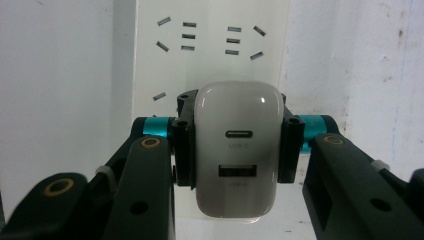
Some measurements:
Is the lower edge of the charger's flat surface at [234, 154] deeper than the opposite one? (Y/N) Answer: Y
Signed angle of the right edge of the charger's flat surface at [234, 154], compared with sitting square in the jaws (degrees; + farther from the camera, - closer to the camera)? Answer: -2
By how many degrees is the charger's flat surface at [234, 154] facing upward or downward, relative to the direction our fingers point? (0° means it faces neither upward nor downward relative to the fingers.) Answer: upward by 7 degrees
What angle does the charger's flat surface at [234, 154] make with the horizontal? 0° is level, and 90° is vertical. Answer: 3 degrees
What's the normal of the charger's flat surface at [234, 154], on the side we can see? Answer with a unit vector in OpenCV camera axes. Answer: [-0.02, 0.19, -0.98]
